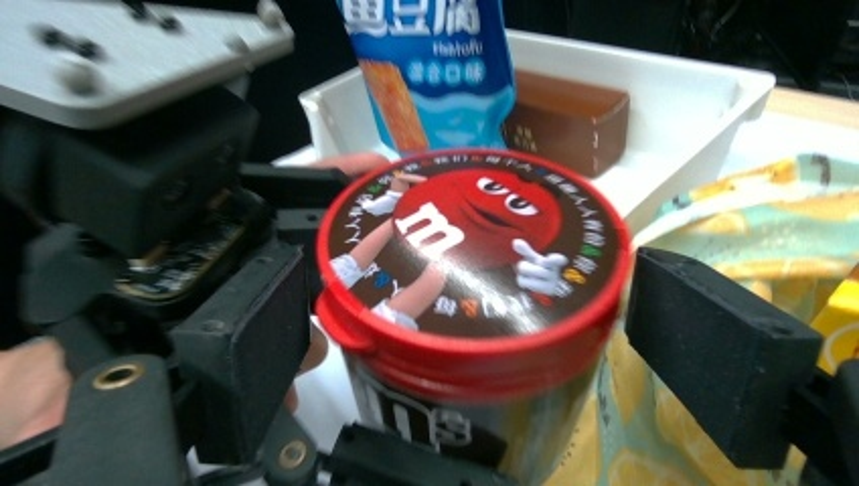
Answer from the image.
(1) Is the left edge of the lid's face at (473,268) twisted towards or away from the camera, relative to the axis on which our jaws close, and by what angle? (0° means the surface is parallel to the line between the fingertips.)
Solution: Away by 1 degree.
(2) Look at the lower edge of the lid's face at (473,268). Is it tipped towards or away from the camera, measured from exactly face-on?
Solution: Towards.
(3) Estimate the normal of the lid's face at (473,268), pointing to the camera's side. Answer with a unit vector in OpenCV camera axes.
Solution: [-0.01, -0.74, -0.67]
